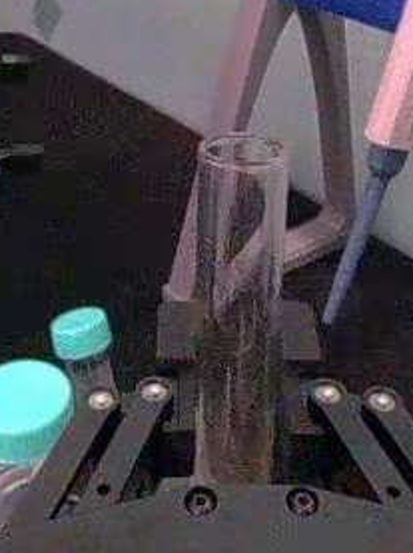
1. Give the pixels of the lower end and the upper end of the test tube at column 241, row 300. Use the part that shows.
column 234, row 485 and column 247, row 134
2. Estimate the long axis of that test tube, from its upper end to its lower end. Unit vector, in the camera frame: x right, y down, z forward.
(-0.03, 0.92, 0.40)
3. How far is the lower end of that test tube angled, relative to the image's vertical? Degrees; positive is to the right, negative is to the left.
-2
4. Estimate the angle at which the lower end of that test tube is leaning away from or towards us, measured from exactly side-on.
Away from us by 26°
